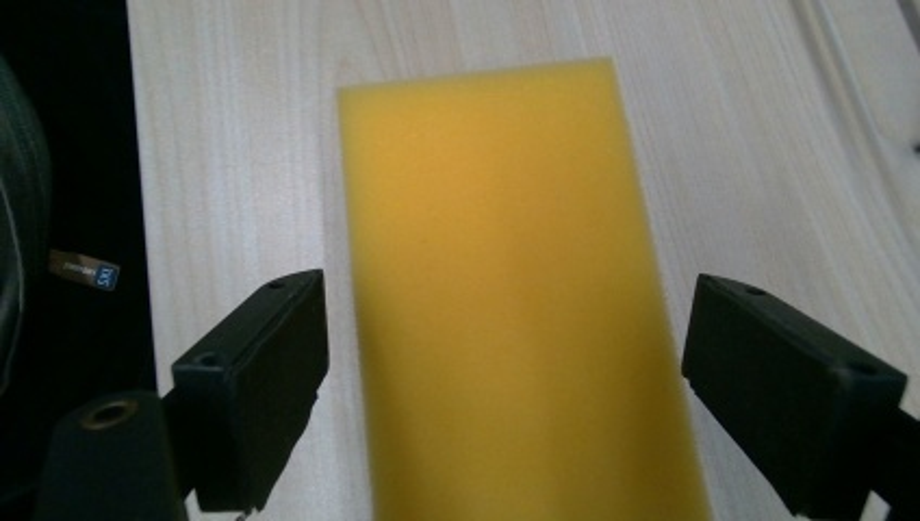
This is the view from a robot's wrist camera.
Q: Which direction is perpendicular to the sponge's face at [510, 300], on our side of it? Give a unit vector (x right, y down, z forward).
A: (0.01, -0.21, -0.98)
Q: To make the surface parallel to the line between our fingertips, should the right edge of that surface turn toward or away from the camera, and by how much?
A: 0°
